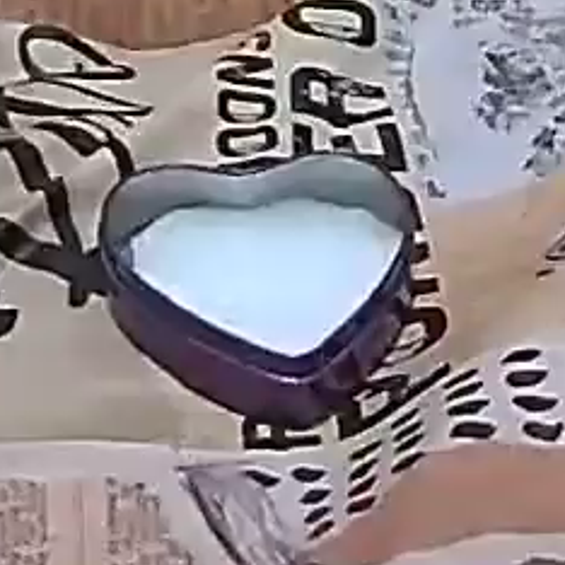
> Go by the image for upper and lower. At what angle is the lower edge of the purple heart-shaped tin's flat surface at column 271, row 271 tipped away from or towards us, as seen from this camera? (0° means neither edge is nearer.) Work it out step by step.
Normal (right, down, forward): x=-0.04, y=-0.71, z=-0.70
Result: 46 deg towards
